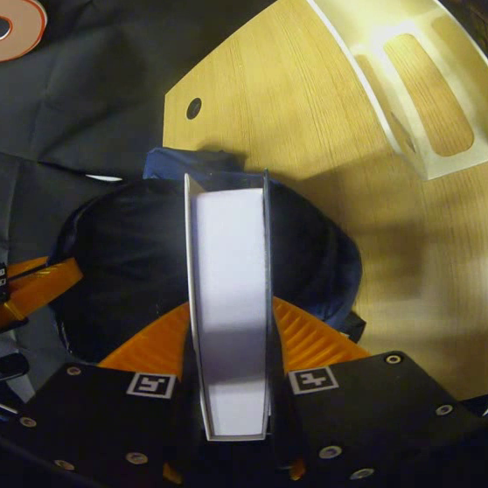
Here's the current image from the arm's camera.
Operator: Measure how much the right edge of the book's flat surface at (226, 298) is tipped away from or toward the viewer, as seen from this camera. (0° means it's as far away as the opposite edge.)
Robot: 4° toward
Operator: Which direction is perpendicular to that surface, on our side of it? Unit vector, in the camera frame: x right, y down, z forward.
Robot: x=0.00, y=-0.05, z=-1.00
